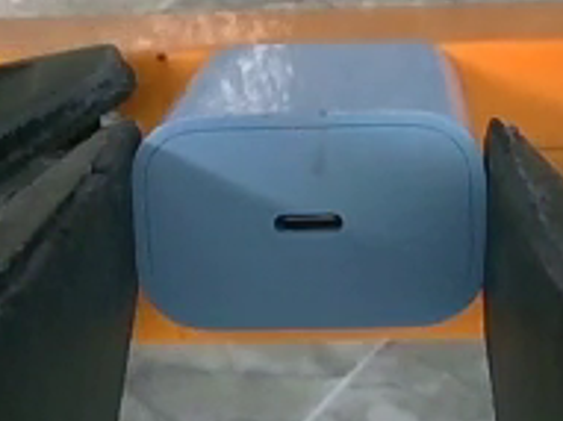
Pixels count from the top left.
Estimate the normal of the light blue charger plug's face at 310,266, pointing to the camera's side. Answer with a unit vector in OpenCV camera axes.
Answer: x=-0.08, y=0.41, z=-0.91
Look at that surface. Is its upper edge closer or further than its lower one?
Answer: Closer
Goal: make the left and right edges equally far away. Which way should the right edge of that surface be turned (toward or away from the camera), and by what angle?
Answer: Turn it away from the camera by 4°
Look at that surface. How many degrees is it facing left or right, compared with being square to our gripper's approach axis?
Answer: Left by 1°
